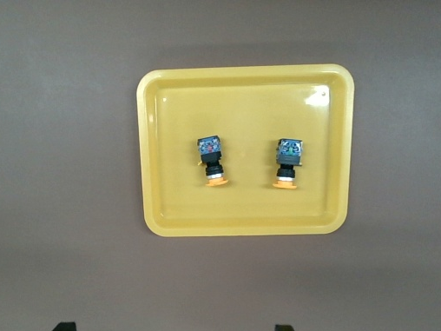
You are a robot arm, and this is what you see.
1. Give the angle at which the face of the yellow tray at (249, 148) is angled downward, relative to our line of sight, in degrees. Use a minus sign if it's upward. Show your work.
Normal (right, down, forward): x=0.01, y=0.07, z=-1.00
Result: 1
